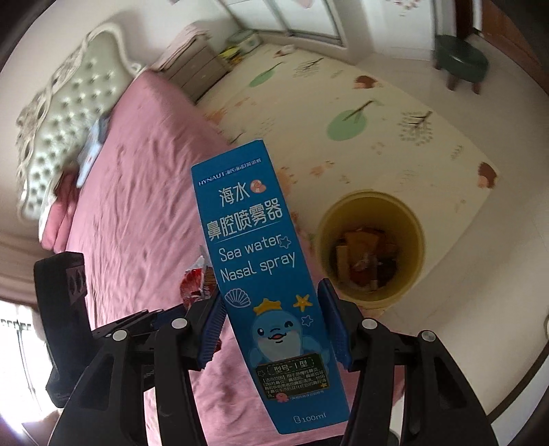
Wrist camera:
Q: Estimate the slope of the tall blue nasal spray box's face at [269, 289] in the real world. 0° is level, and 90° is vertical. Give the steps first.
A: Normal (right, down, forward): (-0.09, -0.19, -0.98)
Up: (-0.42, -0.23, -0.88)
Result: 20 degrees
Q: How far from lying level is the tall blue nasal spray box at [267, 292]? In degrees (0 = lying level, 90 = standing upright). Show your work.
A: Ends: lower [316, 431]; upper [227, 147]
Axis, upper to lower (right, down, forward): (0.29, 0.93, -0.21)
Up: (-0.42, -0.23, -0.88)
Result: 9 degrees
